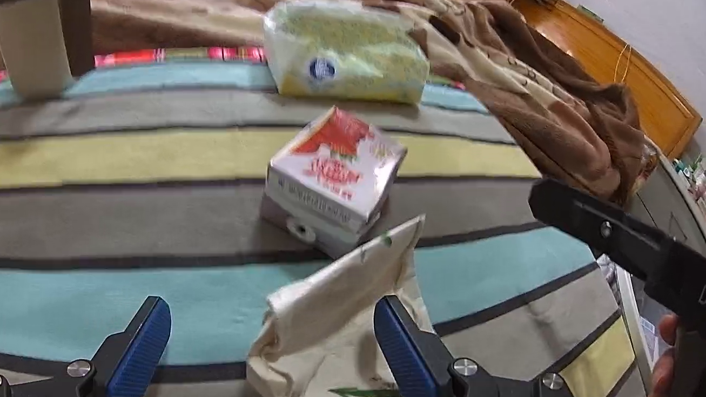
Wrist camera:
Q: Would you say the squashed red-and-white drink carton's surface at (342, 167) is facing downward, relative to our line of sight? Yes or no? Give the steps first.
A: Normal (right, down, forward): (0.33, -0.69, -0.65)
Result: no
